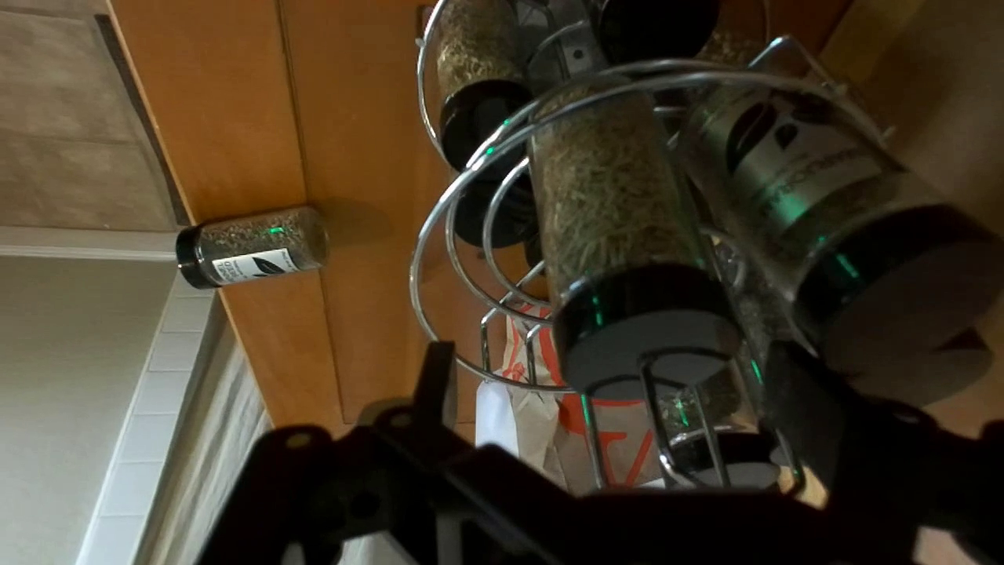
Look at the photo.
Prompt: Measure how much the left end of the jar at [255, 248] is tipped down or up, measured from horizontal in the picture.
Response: down by 12 degrees

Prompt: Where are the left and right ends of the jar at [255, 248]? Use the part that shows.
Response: [178, 265] and [326, 233]

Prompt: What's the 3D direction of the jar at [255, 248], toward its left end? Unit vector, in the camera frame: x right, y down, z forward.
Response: (-0.98, 0.21, 0.03)

